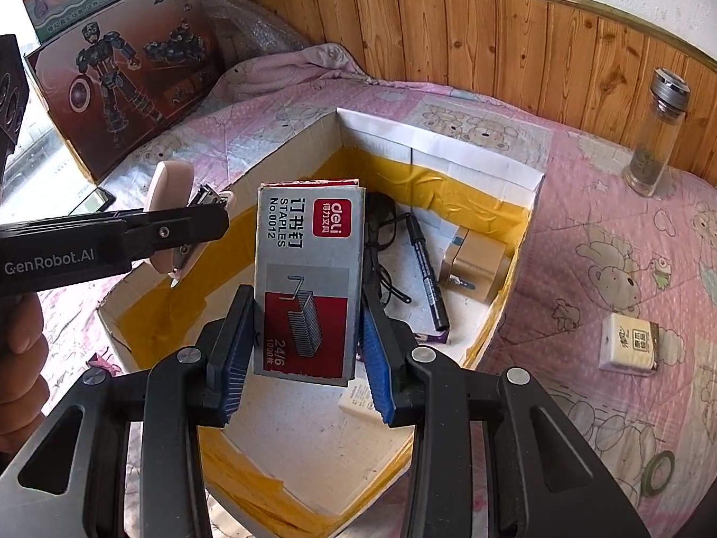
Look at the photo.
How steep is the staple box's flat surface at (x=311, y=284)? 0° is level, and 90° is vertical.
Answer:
36°.
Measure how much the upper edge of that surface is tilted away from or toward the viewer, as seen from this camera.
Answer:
Toward by 5°.
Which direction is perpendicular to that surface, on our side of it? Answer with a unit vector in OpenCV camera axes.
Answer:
(-0.06, 0.04, -1.00)
